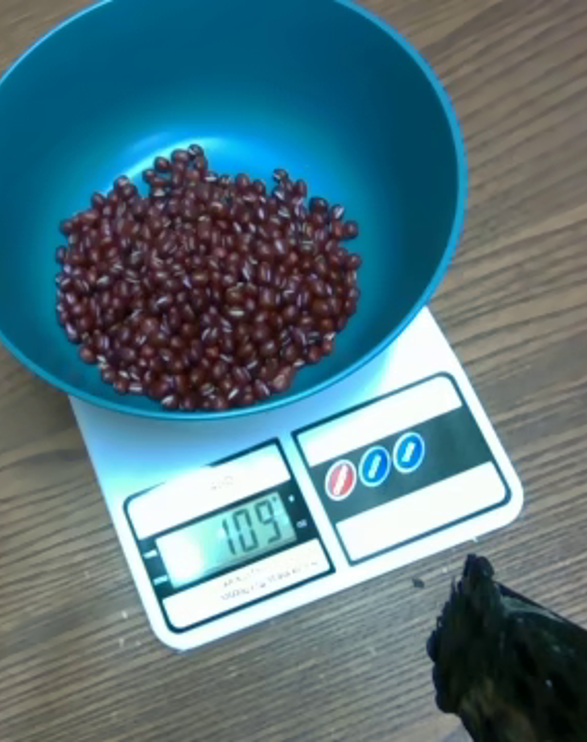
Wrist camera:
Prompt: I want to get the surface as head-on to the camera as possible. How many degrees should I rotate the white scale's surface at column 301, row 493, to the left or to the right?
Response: turn it left by 7 degrees

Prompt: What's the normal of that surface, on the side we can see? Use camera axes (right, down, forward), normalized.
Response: x=0.10, y=-0.23, z=-0.97

